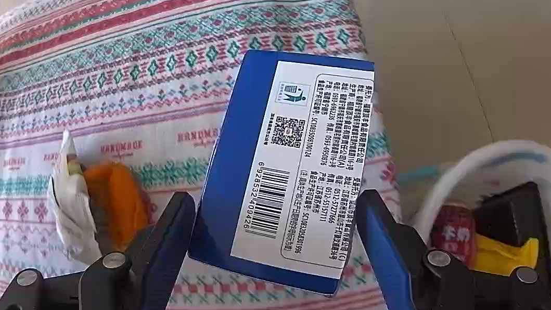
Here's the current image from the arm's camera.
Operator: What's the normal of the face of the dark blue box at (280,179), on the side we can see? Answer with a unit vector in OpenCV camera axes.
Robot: (-0.17, -0.26, -0.95)
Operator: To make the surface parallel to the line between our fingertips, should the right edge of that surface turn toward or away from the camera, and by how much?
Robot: turn it away from the camera by 10 degrees
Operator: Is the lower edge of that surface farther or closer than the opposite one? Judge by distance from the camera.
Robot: closer
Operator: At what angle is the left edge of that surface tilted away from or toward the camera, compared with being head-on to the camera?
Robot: away by 9 degrees
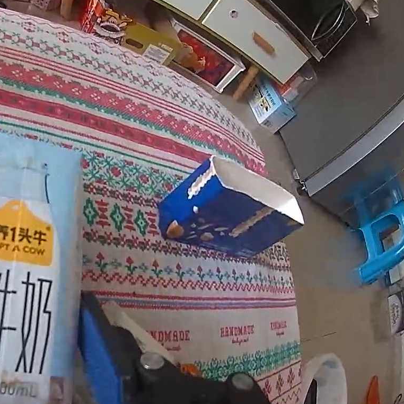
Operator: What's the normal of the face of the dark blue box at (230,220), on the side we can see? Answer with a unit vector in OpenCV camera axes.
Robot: (0.21, 0.82, -0.53)
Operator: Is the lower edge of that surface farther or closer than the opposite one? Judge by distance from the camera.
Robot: farther
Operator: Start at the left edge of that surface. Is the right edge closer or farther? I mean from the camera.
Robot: farther
